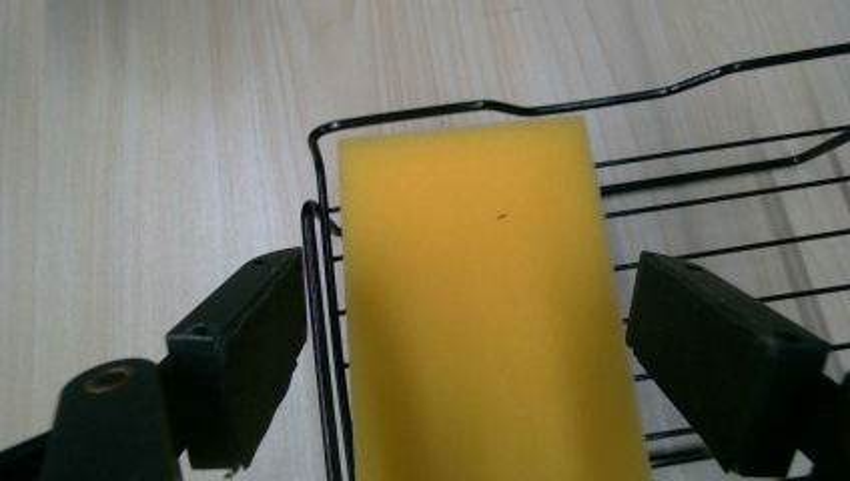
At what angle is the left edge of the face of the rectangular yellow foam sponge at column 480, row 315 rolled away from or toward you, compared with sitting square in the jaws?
away by 3°
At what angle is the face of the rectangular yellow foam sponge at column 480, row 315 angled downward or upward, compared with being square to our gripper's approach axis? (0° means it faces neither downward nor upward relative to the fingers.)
up by 30°
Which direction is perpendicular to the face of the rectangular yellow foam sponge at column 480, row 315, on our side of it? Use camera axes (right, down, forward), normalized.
x=-0.04, y=-0.21, z=-0.98
